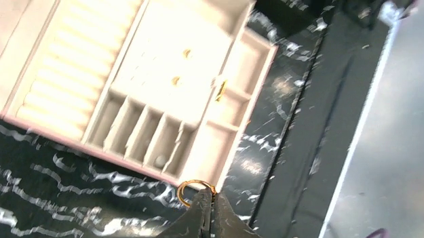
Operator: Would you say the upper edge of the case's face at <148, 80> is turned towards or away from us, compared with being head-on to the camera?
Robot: Away.
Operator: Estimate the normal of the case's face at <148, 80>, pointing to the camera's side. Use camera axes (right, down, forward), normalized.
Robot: [0.22, -0.20, -0.96]
